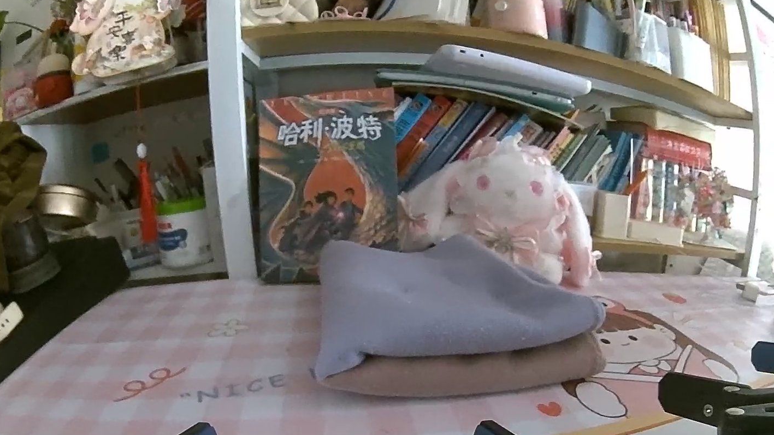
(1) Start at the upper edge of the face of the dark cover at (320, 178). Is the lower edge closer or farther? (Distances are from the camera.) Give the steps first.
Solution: Normal (right, down, forward): (-0.09, -0.09, -0.99)
Result: closer
